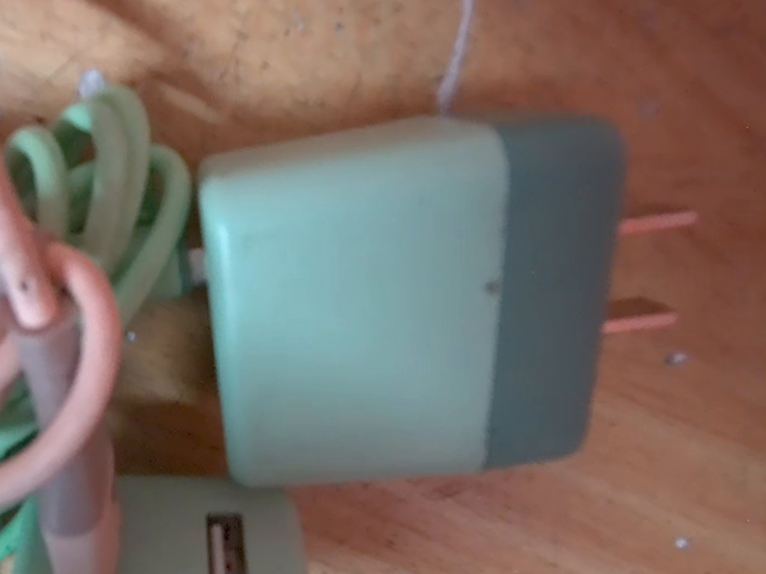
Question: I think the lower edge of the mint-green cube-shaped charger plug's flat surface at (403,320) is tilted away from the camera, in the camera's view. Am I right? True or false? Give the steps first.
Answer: Normal (right, down, forward): x=0.29, y=0.32, z=-0.90
Result: true

